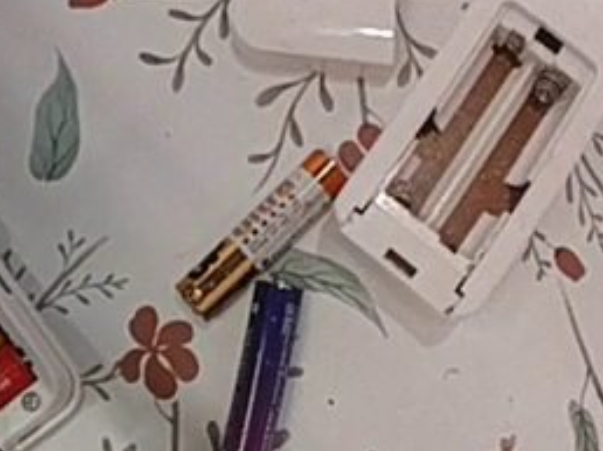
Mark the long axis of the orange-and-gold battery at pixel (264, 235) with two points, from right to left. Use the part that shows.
(338, 163) and (190, 306)

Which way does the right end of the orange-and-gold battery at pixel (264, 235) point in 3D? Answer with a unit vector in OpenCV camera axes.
x=0.72, y=-0.69, z=0.11

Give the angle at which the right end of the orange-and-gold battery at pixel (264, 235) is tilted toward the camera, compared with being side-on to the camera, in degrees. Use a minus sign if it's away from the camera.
-4

